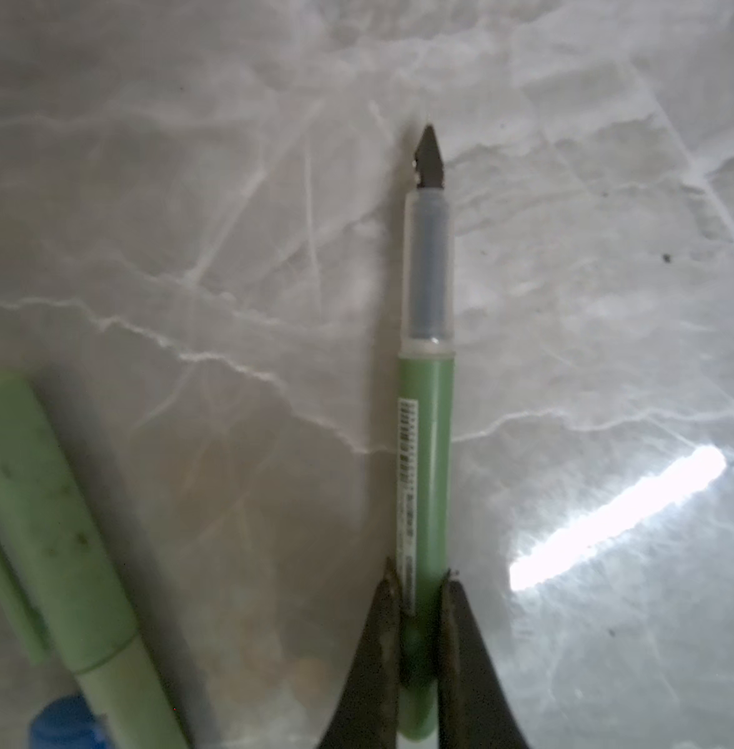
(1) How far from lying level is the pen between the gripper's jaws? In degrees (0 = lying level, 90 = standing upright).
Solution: 4°
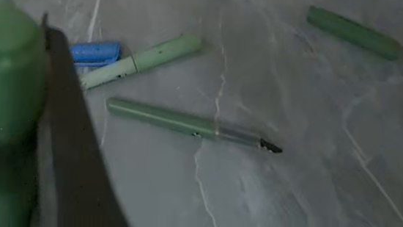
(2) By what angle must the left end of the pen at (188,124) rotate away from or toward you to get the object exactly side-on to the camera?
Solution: Turn it 8° toward me
